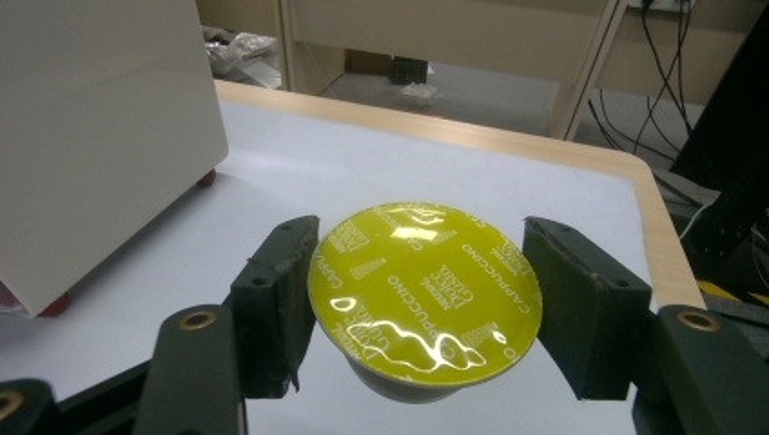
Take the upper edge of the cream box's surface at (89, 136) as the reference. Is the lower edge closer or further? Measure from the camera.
Further.

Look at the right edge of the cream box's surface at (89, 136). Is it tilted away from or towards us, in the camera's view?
Away.

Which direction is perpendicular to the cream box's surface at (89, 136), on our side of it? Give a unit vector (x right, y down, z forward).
x=0.95, y=0.24, z=-0.20

